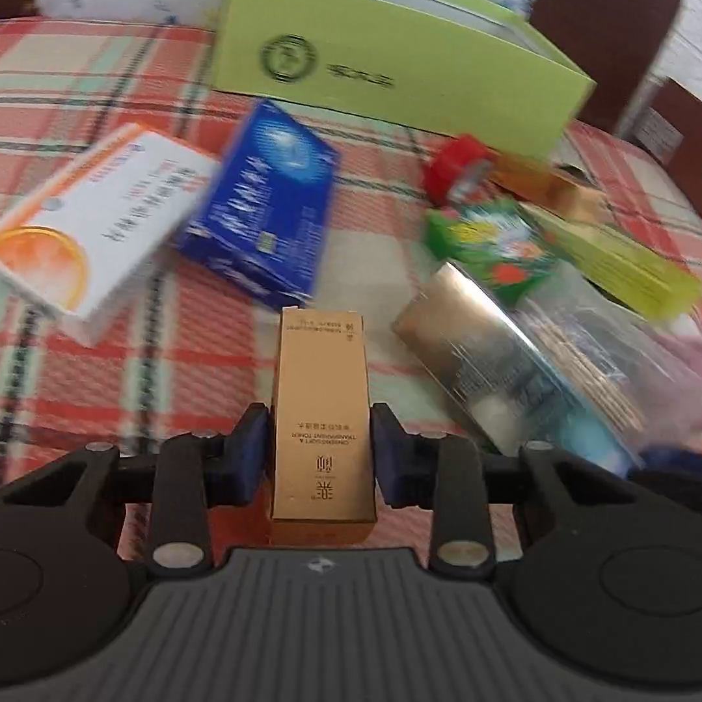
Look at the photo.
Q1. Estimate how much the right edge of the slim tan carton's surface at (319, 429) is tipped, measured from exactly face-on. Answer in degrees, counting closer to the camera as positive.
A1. -5

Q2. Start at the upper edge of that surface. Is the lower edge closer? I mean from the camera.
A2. Yep.

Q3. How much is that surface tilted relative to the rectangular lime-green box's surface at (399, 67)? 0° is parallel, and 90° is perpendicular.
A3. 88 deg.

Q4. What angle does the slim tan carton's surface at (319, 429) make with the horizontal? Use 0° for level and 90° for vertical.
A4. 11 deg.

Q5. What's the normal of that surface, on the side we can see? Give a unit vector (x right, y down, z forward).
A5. [0.13, -0.55, -0.83]

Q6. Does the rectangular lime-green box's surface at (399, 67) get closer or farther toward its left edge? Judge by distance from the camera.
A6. Closer.

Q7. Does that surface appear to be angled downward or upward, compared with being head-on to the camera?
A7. Downward.

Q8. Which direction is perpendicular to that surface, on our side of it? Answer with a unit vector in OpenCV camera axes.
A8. [0.12, 0.86, -0.50]

